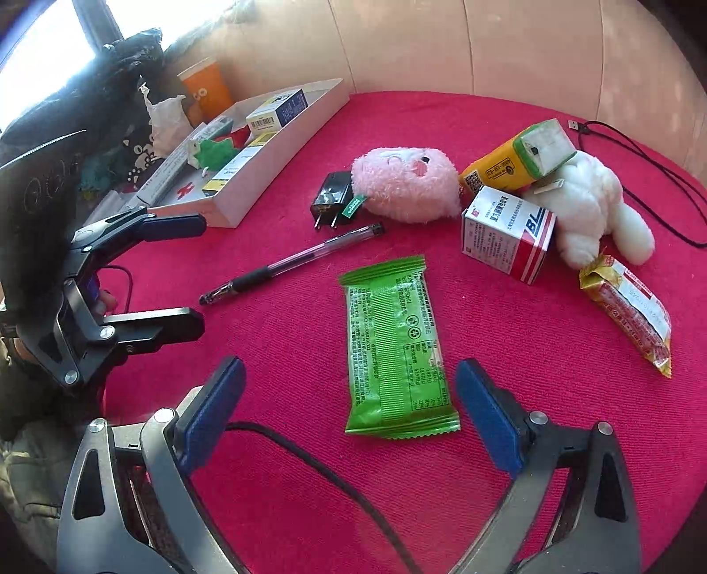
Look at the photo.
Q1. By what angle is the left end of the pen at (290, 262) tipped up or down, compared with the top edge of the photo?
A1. 23 degrees down

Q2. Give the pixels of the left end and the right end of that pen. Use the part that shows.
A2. (199, 303) and (383, 226)

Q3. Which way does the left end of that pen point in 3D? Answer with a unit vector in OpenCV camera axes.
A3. x=-0.93, y=0.36, z=0.03

